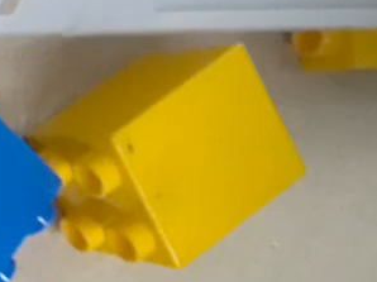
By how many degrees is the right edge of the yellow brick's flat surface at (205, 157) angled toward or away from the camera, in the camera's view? away by 42°
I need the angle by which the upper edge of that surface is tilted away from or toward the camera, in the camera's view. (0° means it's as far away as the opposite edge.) toward by 1°
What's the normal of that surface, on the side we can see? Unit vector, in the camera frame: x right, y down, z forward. x=0.65, y=0.00, z=-0.76
